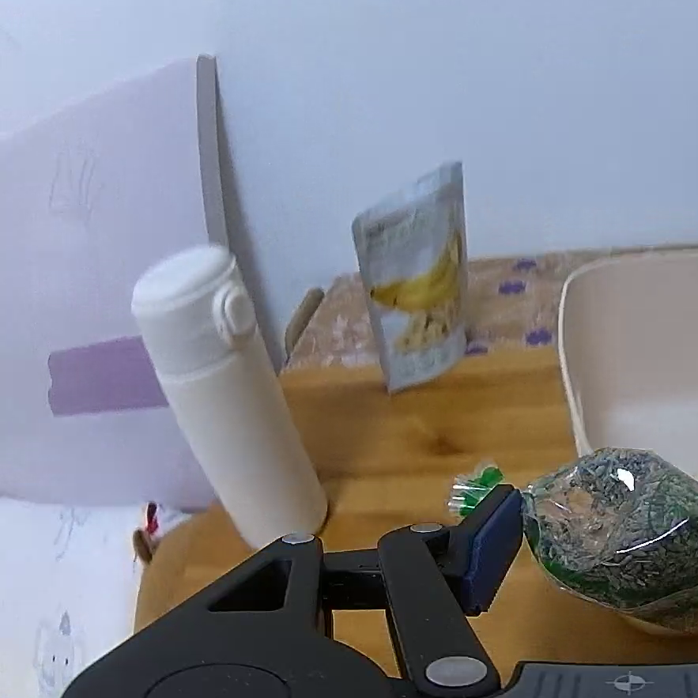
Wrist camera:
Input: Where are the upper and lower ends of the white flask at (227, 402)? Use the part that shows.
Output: (175, 254) and (296, 543)
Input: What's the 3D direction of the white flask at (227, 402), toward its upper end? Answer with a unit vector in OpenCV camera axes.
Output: (-0.23, -0.84, -0.49)
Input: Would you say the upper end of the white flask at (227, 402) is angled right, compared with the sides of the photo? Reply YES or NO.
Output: NO
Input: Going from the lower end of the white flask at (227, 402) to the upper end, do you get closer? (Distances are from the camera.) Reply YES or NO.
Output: YES
